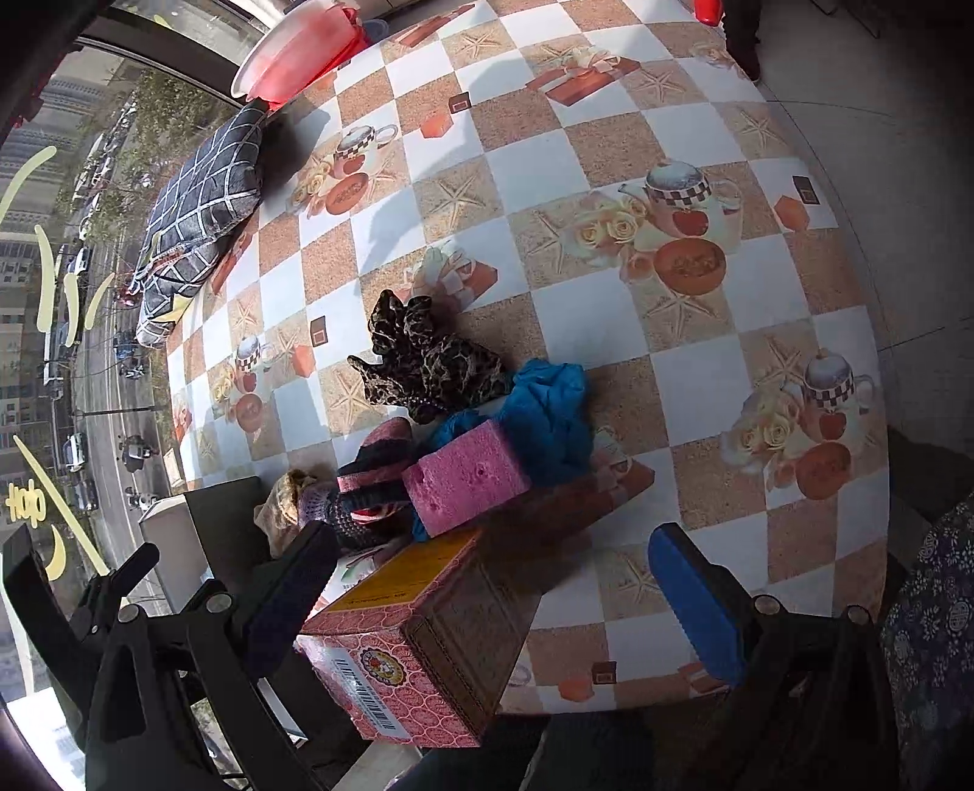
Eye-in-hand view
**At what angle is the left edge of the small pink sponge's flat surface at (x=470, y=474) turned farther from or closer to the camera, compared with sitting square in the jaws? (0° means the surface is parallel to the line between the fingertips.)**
Farther by 13 deg

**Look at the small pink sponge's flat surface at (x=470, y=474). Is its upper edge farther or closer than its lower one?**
Closer

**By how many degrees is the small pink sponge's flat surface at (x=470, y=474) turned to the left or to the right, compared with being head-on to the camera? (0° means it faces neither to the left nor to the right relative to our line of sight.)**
Left by 17 deg

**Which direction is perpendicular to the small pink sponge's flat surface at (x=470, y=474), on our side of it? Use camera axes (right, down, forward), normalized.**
(-0.24, 0.09, -0.97)

